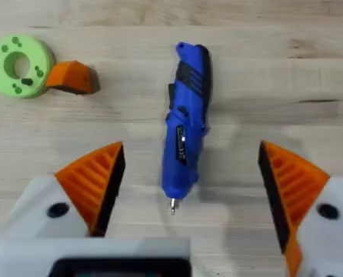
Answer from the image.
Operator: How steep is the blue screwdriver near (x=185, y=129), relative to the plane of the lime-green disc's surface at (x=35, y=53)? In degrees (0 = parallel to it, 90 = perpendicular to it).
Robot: 3°.
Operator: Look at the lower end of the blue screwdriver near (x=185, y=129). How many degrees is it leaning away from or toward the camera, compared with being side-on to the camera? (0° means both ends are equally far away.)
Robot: Toward by 2°.
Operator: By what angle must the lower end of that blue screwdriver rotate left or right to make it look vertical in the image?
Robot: Turn it right by 9°.
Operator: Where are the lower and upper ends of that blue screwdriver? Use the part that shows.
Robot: (x=172, y=214) and (x=198, y=44)
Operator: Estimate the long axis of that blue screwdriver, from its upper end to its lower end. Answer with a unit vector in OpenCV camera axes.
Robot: x=-0.15, y=0.99, z=0.00
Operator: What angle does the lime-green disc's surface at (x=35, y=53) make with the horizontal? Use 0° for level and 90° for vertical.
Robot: 1°.
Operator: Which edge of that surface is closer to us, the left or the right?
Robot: Right.
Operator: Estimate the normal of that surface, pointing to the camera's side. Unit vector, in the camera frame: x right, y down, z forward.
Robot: x=-0.10, y=0.04, z=-0.99
